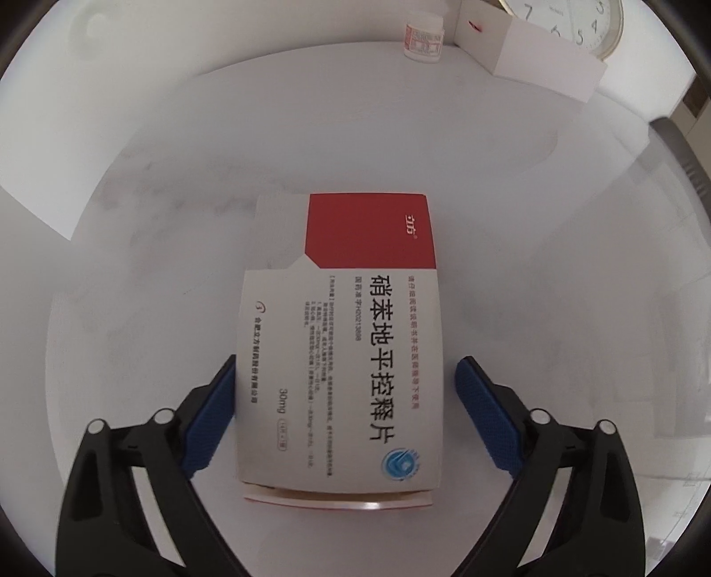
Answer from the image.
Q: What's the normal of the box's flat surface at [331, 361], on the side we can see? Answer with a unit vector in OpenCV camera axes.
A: (-0.01, -0.32, -0.95)
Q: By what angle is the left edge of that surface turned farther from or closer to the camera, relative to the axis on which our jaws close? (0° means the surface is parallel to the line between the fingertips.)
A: farther by 2°
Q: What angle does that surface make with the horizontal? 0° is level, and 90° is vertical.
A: 2°
